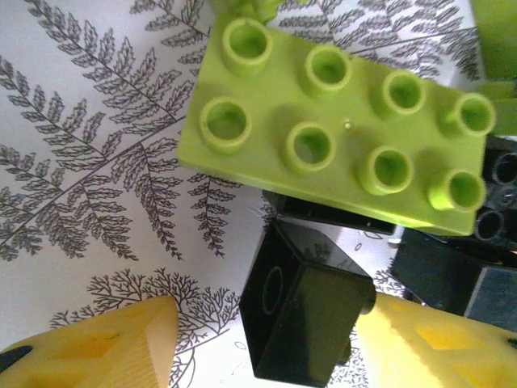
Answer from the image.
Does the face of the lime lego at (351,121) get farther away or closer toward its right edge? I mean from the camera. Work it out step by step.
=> Normal (right, down, forward): (0.15, -0.06, -0.99)
Result: farther away
